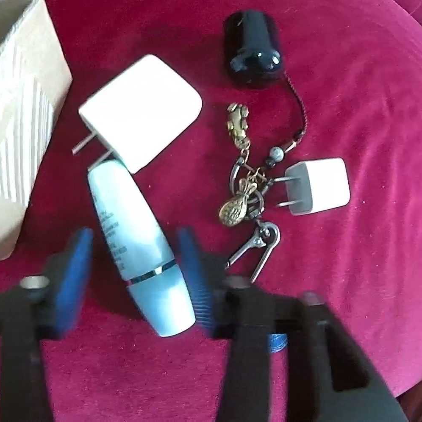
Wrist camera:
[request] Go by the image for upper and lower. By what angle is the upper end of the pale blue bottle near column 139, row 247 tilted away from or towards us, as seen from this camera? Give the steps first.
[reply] Ends: upper column 101, row 159; lower column 179, row 333
Axis, lower to upper (right, down, forward): [-0.45, -0.89, 0.02]
Result: 0 degrees
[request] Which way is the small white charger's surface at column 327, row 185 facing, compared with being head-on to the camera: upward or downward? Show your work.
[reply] Normal (right, down, forward): [0.22, -0.08, -0.97]
Result: Up
